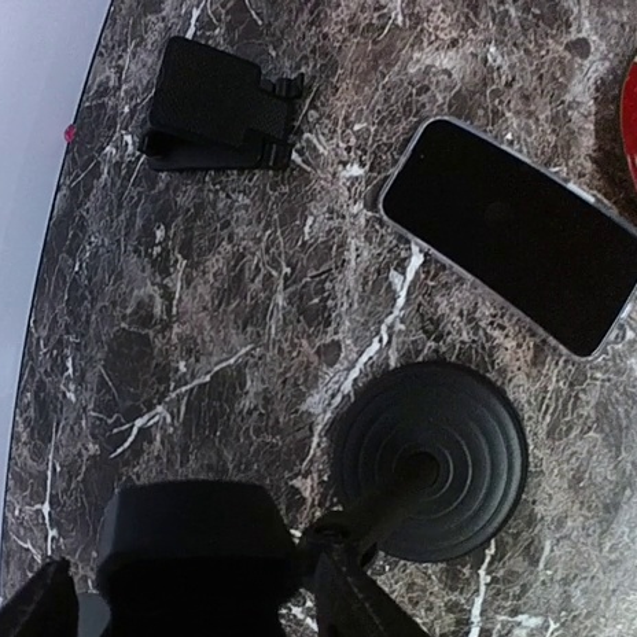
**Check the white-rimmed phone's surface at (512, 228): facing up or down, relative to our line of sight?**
Up.

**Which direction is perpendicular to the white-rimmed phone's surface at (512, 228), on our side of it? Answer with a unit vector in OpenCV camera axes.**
[-0.40, -0.07, -0.91]

